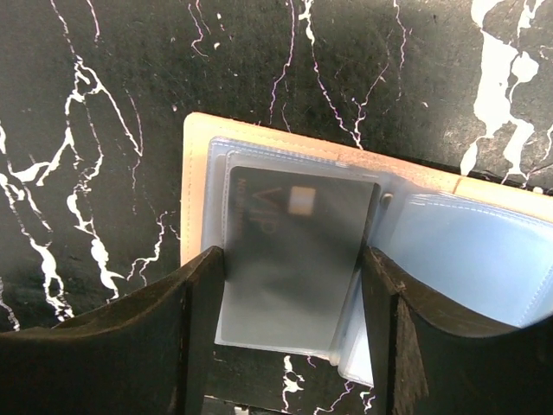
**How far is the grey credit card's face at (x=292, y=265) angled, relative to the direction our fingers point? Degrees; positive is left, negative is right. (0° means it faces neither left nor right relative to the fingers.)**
-1

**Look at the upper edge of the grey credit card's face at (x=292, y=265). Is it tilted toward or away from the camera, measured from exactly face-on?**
Toward.

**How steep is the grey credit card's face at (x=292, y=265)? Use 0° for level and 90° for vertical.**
12°.

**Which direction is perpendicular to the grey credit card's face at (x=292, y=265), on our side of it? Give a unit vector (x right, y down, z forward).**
x=-0.05, y=0.44, z=-0.90

